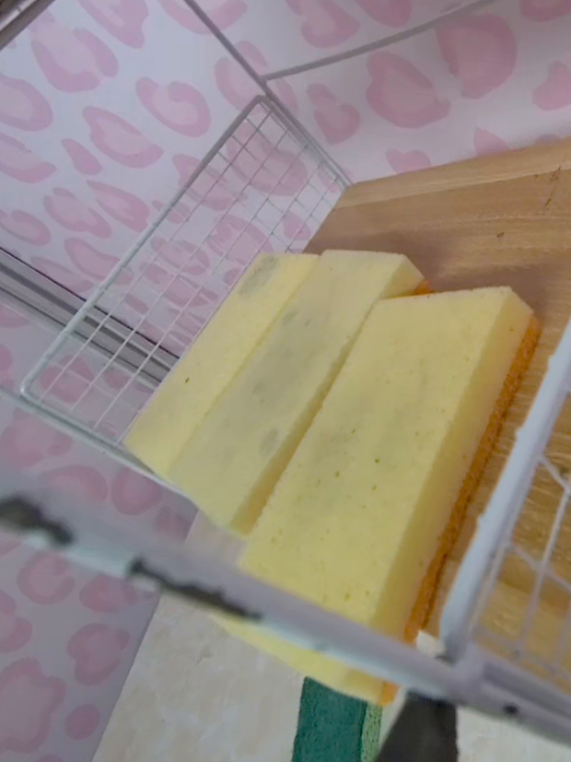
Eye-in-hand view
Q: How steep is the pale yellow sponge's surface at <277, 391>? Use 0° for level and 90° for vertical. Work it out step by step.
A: Normal (right, down, forward): [-0.76, -0.48, -0.44]
Up: [-0.74, -0.50, -0.45]
Result: 1°
